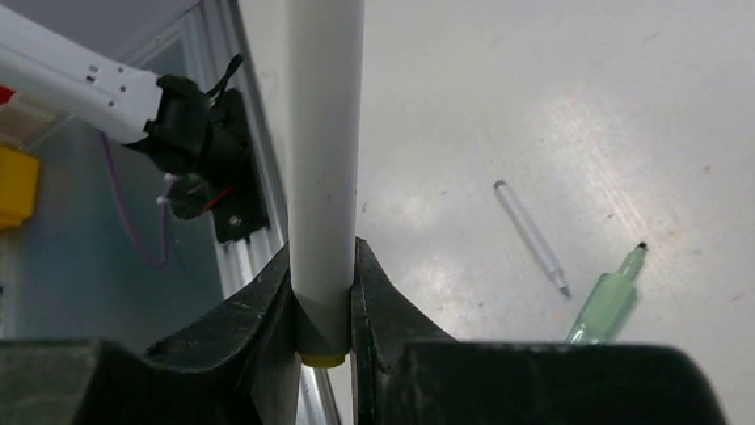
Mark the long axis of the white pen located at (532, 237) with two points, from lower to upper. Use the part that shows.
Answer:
(569, 297) and (496, 181)
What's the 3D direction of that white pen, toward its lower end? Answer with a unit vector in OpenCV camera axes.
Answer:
[0.38, 0.81, -0.44]
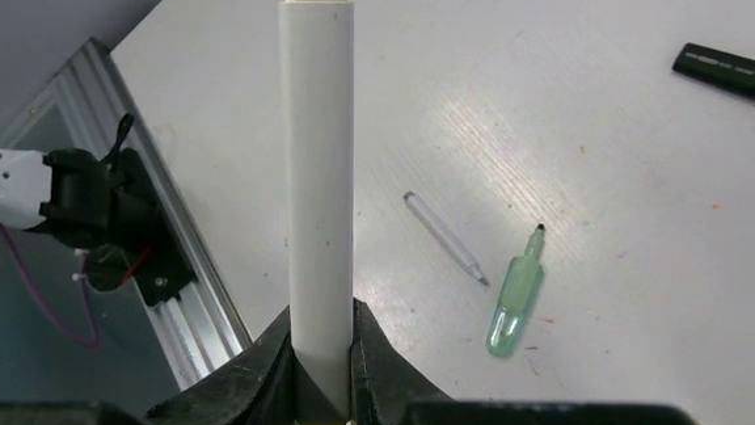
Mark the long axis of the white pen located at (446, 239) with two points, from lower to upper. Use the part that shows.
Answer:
(488, 286) and (405, 193)
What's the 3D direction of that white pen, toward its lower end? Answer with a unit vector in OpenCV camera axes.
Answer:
[0.60, 0.70, -0.40]
